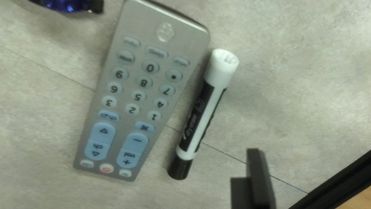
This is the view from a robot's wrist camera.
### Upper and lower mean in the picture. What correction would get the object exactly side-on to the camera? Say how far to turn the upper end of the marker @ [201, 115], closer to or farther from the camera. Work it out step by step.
Ends: upper [227, 50]; lower [175, 179]
Axis, lower to upper (right, down, forward): x=0.27, y=-0.74, z=-0.61
Result: Turn it 40° farther from the camera

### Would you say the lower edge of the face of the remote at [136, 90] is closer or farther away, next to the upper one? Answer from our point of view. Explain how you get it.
Normal (right, down, forward): x=-0.06, y=0.66, z=-0.75
Result: Farther away

